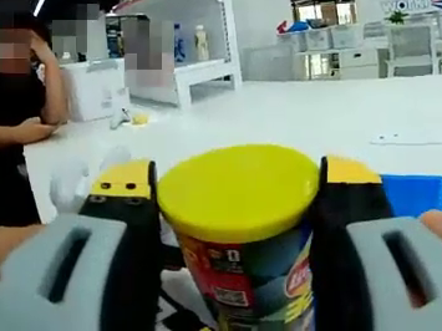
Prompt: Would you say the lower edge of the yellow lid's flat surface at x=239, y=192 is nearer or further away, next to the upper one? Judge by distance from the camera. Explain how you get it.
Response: Normal (right, down, forward): x=-0.05, y=-0.82, z=-0.57
Result: nearer

